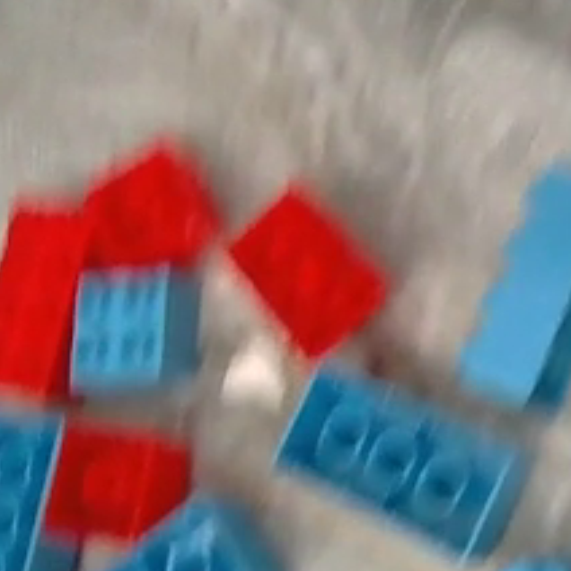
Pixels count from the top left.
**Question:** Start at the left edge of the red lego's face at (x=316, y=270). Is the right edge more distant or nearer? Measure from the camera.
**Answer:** nearer

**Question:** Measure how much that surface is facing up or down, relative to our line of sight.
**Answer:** 14 degrees up

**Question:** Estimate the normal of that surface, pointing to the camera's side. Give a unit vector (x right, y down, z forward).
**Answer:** (-0.51, -0.20, -0.84)

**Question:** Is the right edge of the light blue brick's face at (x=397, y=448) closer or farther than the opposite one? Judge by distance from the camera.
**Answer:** closer

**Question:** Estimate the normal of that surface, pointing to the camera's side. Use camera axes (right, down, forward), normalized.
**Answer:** (-0.52, -0.22, -0.83)

